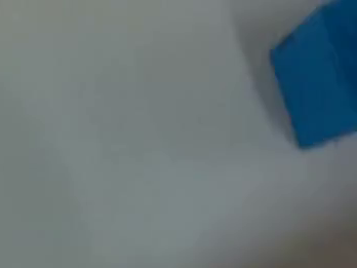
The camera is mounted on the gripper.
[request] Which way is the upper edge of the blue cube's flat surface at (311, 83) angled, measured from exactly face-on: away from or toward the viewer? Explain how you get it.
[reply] Normal (right, down, forward): (-0.91, 0.25, -0.32)
Result: toward the viewer
